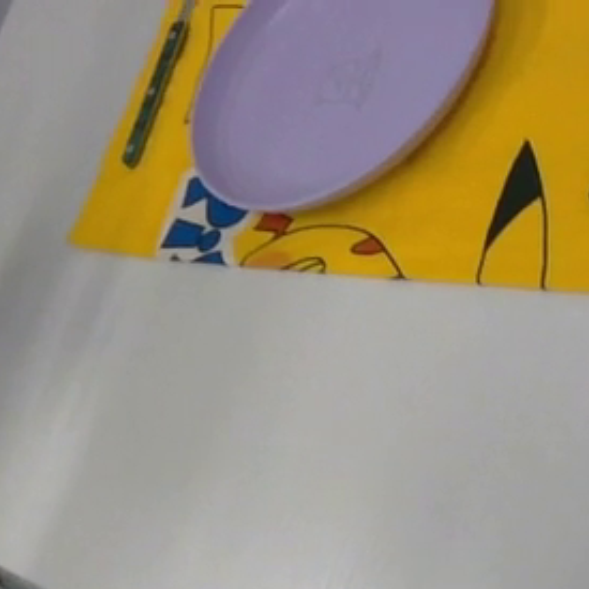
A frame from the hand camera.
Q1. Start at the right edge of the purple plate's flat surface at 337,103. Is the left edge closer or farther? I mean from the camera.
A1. farther

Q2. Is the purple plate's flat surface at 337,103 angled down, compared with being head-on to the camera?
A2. nope

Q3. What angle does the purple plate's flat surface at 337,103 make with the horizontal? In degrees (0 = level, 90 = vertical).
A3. 1 deg

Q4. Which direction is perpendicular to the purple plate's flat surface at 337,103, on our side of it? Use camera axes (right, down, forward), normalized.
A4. x=-0.51, y=-0.49, z=-0.71

